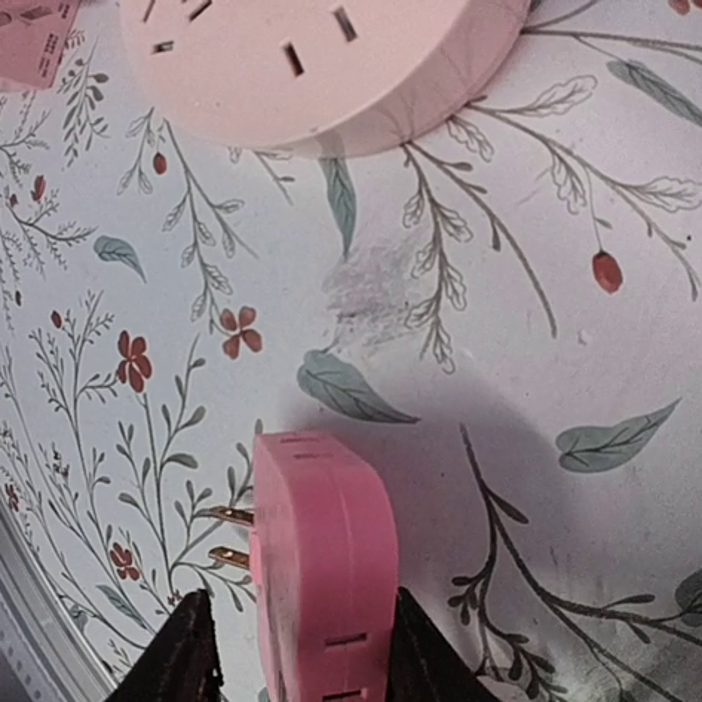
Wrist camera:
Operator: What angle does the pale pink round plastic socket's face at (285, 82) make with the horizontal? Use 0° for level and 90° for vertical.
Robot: 11°.
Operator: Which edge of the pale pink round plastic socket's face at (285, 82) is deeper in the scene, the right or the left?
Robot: Left.
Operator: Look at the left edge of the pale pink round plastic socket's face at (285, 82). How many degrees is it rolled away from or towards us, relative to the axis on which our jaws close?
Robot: Away by 36°.
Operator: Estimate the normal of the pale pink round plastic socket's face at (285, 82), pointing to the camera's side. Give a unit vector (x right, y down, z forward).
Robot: (-0.49, 0.23, -0.84)
